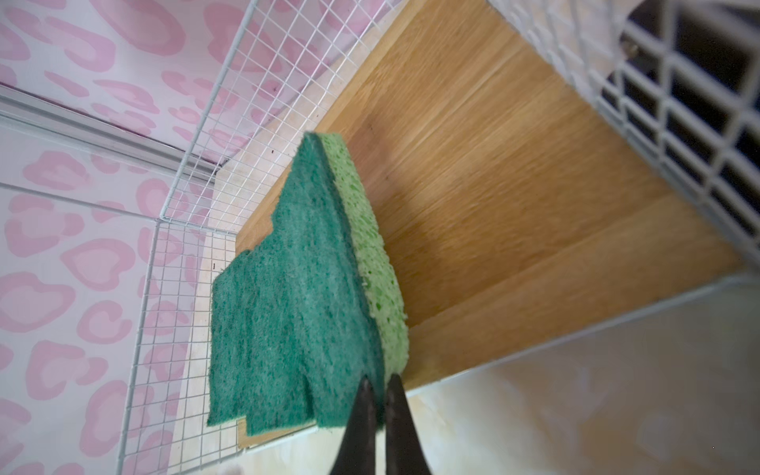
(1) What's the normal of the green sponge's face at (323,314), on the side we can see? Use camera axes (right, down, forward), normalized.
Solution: (-0.71, -0.03, -0.70)
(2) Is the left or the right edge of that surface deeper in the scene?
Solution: The left edge.
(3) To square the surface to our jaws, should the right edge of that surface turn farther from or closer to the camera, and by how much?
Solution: Turn it 46° farther from the camera.
